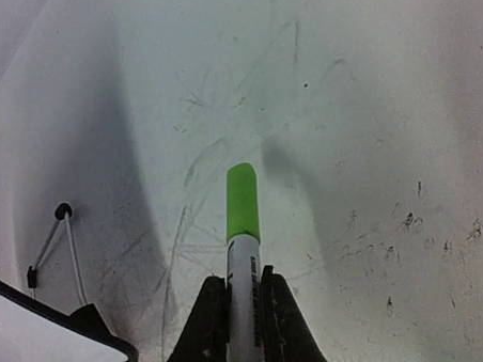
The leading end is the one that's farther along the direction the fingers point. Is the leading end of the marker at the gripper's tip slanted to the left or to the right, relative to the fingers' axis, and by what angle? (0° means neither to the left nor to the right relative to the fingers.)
0°.
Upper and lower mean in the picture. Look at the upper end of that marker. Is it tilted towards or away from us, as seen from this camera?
Away from us.
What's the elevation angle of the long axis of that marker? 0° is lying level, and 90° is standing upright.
38°.
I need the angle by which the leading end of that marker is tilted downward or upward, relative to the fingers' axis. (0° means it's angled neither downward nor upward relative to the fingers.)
4° downward.
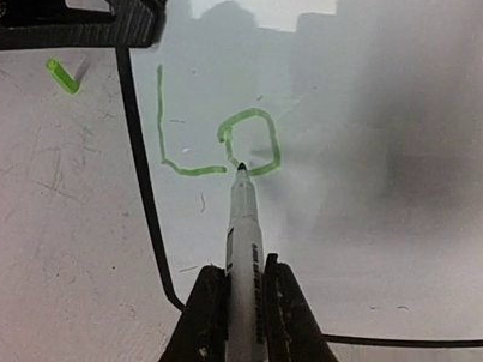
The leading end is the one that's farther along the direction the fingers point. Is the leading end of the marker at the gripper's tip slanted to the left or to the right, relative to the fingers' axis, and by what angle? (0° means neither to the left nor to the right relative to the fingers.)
0°.
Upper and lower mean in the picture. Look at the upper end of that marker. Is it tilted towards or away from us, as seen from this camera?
Away from us.
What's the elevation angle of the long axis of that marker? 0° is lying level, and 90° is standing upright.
40°.
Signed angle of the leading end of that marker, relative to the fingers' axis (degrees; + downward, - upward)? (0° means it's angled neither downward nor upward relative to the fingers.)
14
